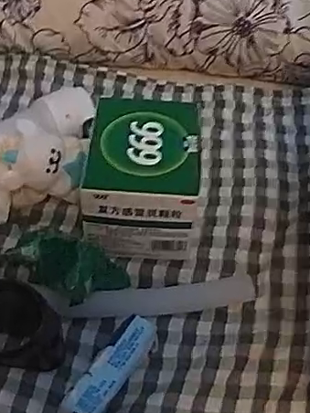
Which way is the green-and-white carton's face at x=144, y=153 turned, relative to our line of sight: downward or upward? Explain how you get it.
Normal (right, down, forward): x=0.05, y=-0.60, z=-0.80
Result: Up

